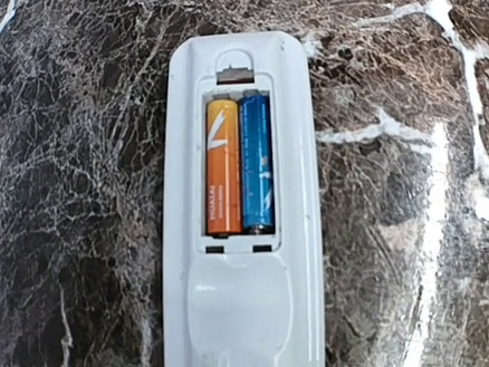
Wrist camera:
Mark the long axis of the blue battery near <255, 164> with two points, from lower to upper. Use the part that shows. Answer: <258, 233> and <253, 95>
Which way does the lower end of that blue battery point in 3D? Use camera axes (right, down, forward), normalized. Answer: (0.03, 0.97, -0.24)
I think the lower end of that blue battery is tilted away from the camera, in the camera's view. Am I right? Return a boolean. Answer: false
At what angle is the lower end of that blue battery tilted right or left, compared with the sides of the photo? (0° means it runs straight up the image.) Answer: 2° right
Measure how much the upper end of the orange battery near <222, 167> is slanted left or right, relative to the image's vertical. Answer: 2° left
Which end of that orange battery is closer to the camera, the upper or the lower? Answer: lower
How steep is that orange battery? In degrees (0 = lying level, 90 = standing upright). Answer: 1°
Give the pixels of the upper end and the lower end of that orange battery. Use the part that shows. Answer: <220, 99> and <224, 234>
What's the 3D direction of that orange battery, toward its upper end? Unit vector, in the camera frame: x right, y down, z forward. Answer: (-0.04, -0.97, 0.24)
